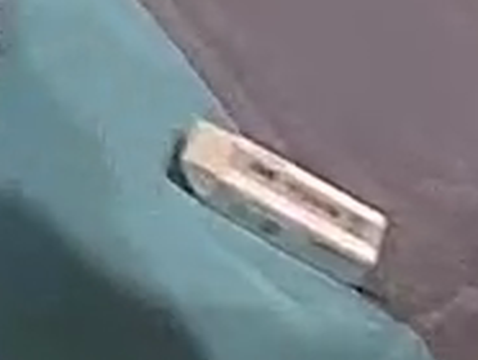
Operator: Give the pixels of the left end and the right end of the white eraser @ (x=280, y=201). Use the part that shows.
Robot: (x=178, y=144) and (x=380, y=258)
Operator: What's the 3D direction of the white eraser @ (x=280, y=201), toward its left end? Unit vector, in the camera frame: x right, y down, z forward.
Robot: (-0.87, -0.48, -0.14)
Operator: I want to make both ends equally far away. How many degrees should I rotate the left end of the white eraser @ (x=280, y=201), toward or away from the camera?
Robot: Turn it away from the camera by 10°.
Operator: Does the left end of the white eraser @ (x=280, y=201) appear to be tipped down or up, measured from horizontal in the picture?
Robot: Up.
